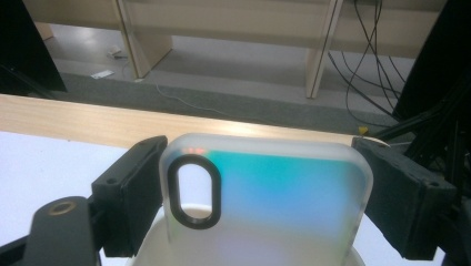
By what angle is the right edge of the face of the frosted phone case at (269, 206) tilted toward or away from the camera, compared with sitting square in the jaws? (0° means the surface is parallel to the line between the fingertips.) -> 3° toward.
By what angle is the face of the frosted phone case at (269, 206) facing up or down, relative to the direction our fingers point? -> 3° down.
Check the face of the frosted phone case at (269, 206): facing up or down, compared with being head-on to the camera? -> Down.
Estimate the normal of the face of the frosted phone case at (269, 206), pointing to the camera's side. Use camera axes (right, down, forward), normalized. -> (-0.06, 0.35, -0.93)
